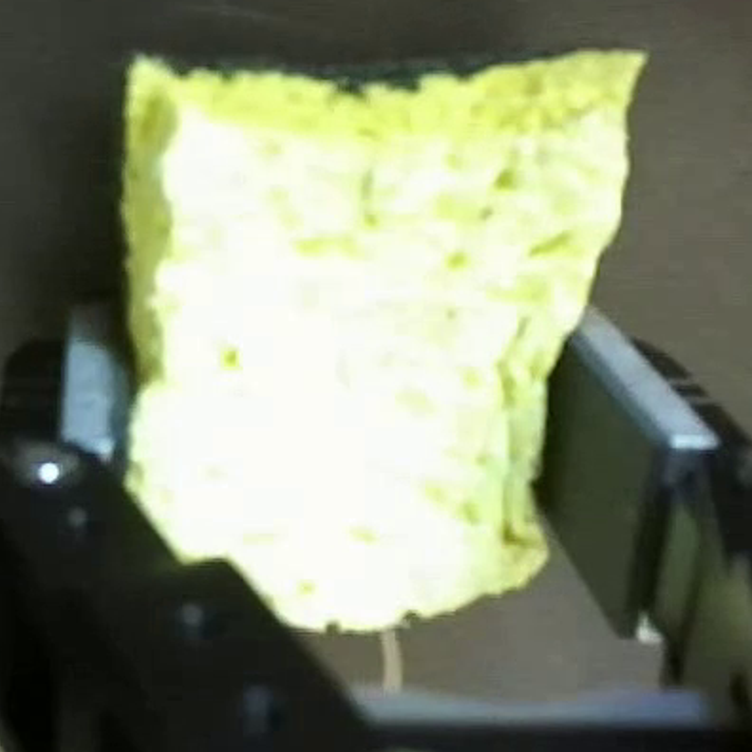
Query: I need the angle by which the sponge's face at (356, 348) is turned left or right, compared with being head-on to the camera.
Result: right by 19 degrees
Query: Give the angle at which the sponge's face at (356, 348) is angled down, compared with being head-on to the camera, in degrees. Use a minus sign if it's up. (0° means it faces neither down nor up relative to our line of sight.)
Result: 23
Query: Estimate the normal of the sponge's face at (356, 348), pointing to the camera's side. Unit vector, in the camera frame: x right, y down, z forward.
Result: (0.32, 0.39, -0.86)
